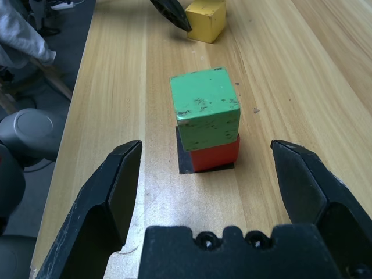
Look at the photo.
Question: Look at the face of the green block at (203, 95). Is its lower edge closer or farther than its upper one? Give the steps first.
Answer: Normal (right, down, forward): x=-0.10, y=-0.52, z=-0.85
Result: closer

